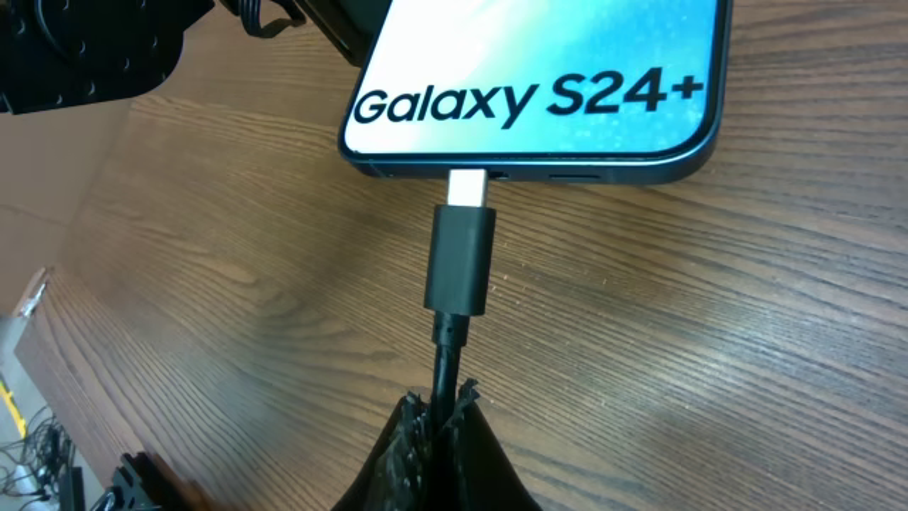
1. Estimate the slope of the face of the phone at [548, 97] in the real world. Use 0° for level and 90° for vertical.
6°
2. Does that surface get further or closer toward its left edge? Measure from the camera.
Further
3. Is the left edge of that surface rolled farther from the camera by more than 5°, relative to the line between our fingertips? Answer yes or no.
Yes
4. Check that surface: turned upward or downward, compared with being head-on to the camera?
Upward
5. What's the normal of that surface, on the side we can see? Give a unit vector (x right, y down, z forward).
(-0.40, -0.33, -0.85)
